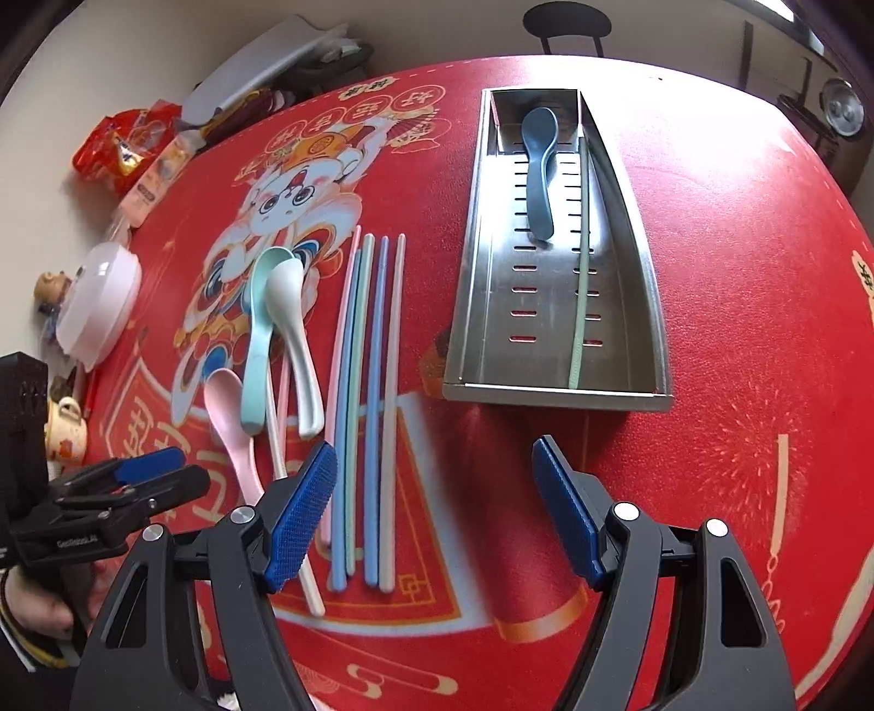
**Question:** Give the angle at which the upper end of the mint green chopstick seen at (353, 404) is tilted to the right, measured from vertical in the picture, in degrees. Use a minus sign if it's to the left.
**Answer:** 3

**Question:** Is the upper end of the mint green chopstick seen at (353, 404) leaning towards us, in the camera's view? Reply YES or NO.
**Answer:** NO

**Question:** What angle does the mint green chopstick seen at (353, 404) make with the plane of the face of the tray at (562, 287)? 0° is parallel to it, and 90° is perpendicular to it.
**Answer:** 1°

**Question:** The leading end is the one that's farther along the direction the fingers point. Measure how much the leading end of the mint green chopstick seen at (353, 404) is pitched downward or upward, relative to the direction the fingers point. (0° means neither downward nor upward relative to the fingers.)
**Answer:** 54° up

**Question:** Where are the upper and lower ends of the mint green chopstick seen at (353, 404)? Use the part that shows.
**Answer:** (370, 233) and (351, 575)

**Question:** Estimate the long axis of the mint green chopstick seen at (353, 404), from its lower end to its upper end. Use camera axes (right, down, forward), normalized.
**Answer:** (-0.02, -0.92, 0.38)

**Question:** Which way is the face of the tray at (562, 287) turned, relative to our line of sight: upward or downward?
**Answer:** Up

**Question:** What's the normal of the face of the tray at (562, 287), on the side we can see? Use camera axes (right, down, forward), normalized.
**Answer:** (-0.26, -0.38, -0.89)

